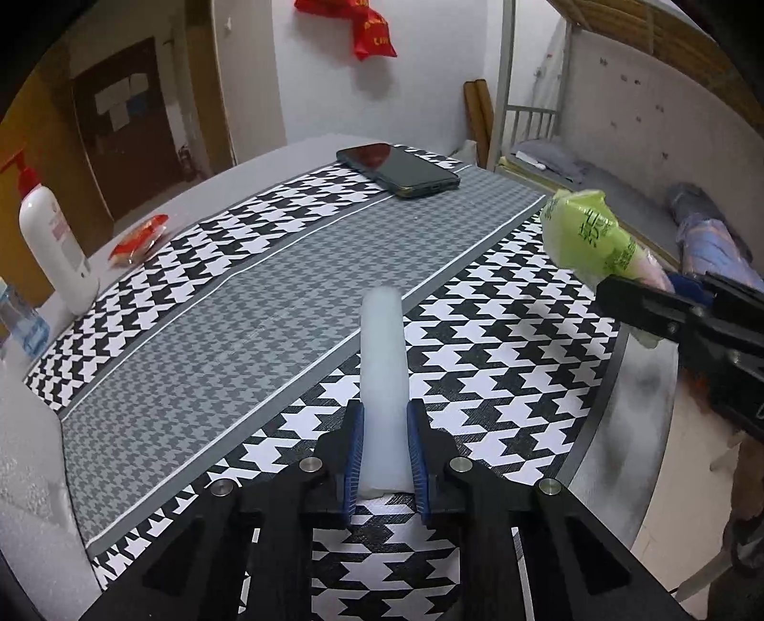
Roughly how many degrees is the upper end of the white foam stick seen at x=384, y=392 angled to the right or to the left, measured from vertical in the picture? 3 degrees left.
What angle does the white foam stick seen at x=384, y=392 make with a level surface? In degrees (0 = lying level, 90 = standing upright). 1 degree.
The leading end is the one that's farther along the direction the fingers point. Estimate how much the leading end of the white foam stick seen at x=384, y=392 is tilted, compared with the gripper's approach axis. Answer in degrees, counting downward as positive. -38
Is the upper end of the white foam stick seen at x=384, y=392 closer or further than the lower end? Further.
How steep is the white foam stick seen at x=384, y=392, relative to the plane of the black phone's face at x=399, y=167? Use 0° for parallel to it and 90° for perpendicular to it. 0 degrees.
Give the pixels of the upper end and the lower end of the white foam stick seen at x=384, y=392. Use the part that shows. x=380, y=287 and x=390, y=498
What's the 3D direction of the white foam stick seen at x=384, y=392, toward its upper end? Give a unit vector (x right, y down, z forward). x=-0.04, y=-0.75, z=0.66
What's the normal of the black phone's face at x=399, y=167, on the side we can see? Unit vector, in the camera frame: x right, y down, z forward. x=-0.03, y=-0.66, z=-0.75
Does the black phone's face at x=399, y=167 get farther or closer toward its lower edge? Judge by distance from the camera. Closer.
